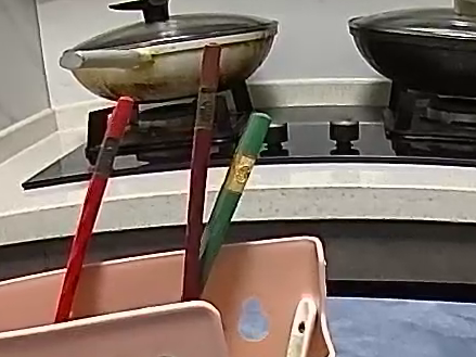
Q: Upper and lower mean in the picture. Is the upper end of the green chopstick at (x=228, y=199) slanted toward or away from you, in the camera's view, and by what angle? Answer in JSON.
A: {"direction": "toward", "degrees": 5}
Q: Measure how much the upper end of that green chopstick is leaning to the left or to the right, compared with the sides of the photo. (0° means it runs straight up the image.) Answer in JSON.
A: {"direction": "right", "degrees": 21}
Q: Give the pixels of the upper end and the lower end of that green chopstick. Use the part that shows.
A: (x=263, y=113) and (x=195, y=287)
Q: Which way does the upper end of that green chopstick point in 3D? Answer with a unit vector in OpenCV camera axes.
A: x=0.35, y=-0.94, z=-0.06
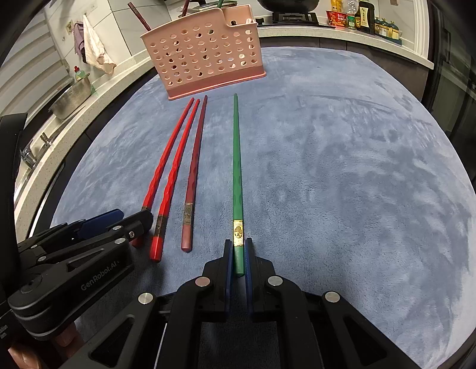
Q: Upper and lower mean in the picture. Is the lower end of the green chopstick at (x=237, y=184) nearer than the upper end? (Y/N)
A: Y
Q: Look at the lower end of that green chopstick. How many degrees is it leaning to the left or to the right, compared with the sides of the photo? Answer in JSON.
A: {"direction": "right", "degrees": 1}
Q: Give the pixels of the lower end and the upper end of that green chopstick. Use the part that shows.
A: (x=239, y=276) and (x=235, y=93)
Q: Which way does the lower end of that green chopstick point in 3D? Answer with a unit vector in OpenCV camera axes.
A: x=0.02, y=0.79, z=-0.61
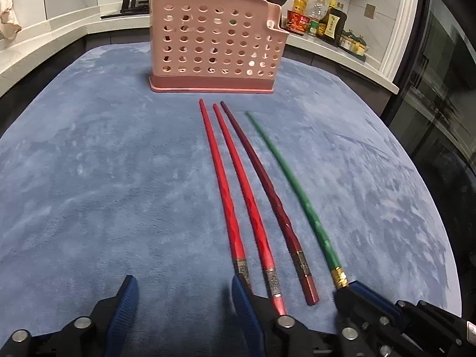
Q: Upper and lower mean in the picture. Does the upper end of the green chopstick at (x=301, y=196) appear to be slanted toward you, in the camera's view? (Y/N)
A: N
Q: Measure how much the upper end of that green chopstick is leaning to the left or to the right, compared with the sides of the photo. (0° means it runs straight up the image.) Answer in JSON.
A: {"direction": "left", "degrees": 29}
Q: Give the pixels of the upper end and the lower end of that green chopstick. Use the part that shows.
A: (x=246, y=111) and (x=342, y=288)
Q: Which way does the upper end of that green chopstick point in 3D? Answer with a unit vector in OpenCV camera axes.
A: x=-0.33, y=-0.73, z=0.59
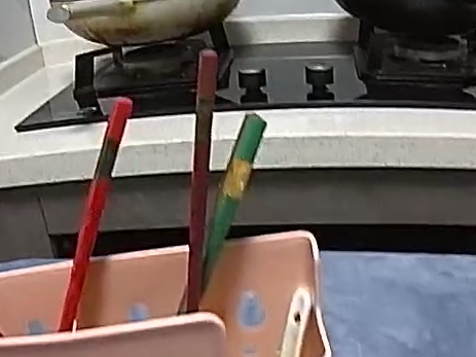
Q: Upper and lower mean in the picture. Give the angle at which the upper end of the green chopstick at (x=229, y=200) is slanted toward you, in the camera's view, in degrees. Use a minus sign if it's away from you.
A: 9
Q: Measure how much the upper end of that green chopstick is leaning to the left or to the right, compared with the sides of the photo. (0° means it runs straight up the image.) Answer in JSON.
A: {"direction": "right", "degrees": 18}
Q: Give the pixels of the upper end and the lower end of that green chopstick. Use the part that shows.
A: (x=257, y=114) and (x=201, y=288)
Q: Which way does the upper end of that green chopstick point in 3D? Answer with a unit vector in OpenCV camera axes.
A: x=0.30, y=-0.95, z=-0.12
